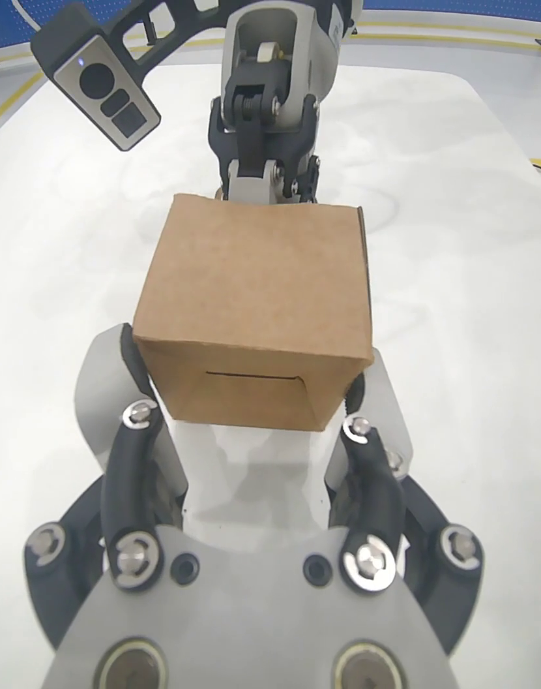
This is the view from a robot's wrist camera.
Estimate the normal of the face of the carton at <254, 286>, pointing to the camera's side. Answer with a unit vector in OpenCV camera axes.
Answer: [0.08, -0.47, -0.88]
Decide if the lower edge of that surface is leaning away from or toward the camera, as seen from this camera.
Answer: toward the camera
